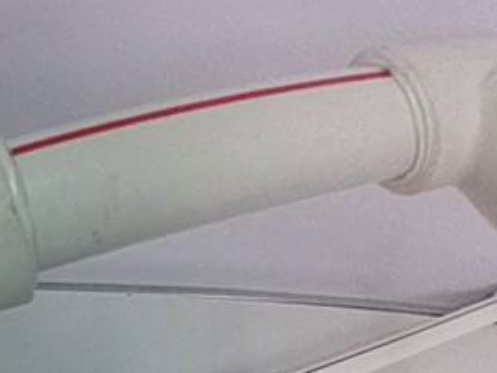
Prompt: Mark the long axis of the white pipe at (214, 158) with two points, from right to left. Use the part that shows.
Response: (410, 115) and (21, 212)

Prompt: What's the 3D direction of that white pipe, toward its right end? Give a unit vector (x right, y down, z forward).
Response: x=0.86, y=-0.24, z=0.45

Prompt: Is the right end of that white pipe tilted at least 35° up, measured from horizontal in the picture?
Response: no

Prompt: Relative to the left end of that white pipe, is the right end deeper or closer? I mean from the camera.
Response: deeper

